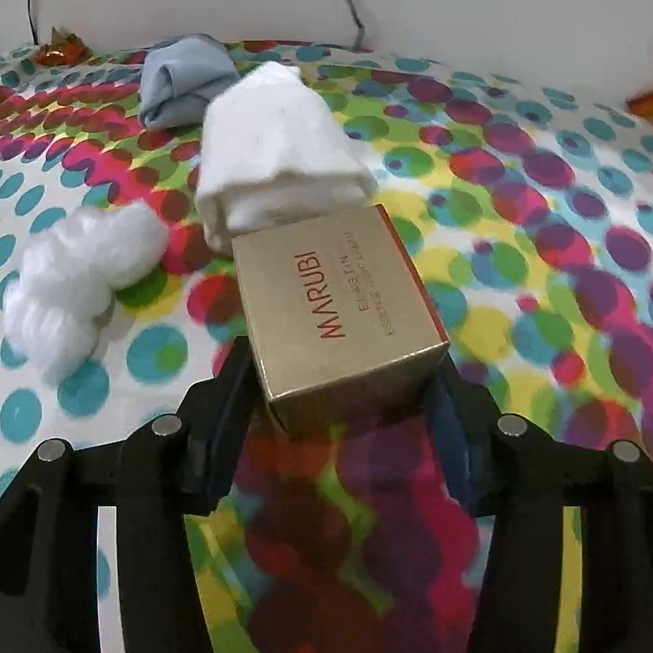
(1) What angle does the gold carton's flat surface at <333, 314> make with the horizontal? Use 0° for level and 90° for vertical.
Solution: 2°
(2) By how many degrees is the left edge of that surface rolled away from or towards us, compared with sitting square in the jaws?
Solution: away by 1°
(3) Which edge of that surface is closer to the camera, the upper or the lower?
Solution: lower
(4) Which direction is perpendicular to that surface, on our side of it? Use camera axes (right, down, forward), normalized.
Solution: x=-0.04, y=-0.42, z=-0.91
